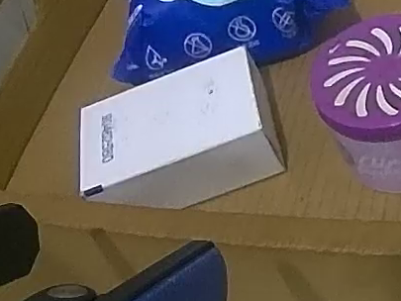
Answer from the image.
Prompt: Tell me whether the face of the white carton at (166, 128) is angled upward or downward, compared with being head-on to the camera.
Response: Upward

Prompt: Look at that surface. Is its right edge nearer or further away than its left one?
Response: Nearer

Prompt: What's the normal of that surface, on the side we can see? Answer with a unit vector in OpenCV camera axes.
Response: [-0.38, -0.55, -0.74]

